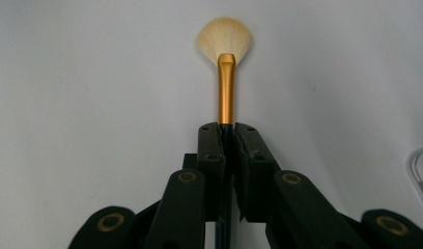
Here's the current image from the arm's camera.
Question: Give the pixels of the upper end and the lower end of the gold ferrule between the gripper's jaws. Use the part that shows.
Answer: <227, 54> and <225, 124>

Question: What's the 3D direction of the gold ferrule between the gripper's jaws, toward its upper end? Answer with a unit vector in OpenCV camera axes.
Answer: (0.02, -1.00, 0.04)

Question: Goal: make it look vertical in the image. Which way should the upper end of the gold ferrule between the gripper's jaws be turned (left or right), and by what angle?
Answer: turn it left by 1 degree

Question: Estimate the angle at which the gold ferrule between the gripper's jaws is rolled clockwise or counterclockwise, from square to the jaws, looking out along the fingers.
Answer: clockwise by 1 degree

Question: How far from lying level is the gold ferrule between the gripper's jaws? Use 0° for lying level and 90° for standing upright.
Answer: 7 degrees

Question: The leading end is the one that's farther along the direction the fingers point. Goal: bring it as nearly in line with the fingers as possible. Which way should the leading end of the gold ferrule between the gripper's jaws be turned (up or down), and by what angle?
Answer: turn it down by 70 degrees

